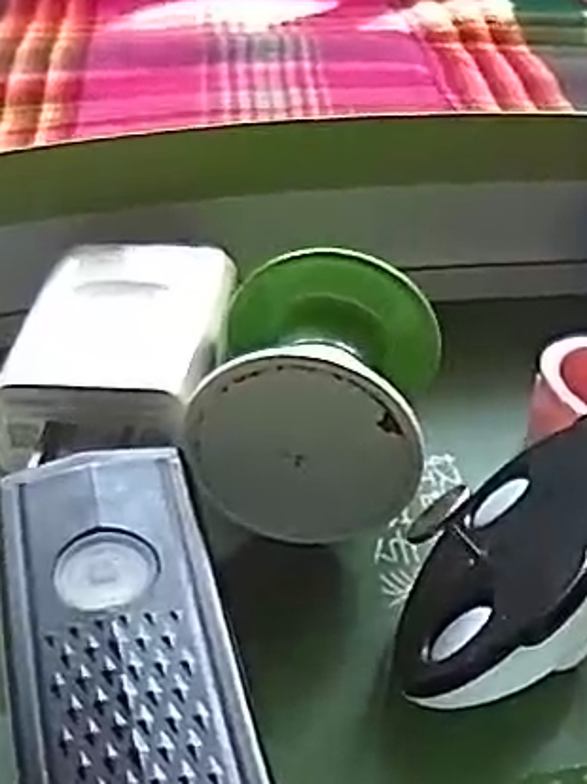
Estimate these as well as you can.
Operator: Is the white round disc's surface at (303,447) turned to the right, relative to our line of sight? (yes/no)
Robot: No.
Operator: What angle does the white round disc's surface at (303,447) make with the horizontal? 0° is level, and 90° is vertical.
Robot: 87°.
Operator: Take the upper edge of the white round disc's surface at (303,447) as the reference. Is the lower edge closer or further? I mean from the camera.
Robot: Further.
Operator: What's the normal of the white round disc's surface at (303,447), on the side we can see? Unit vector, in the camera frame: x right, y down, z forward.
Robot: x=-0.16, y=0.57, z=-0.81
